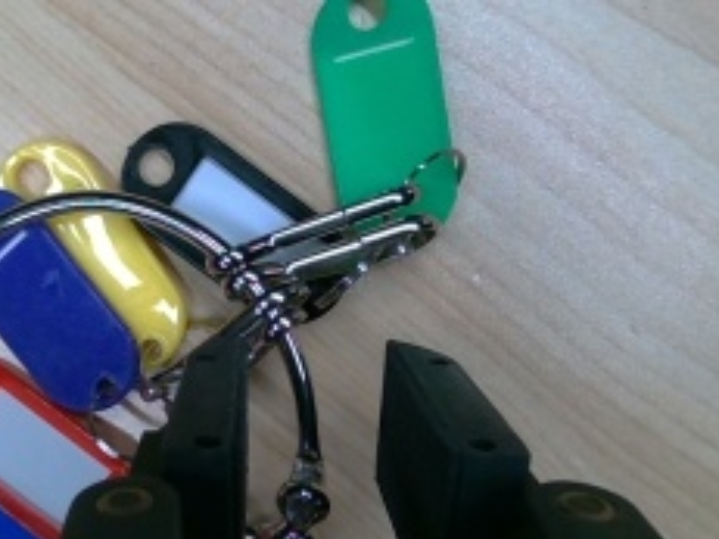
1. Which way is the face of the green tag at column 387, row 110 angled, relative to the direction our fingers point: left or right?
left
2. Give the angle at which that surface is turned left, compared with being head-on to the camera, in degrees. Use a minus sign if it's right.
0
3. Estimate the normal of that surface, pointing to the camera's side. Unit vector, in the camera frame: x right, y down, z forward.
(-0.04, -0.03, -1.00)
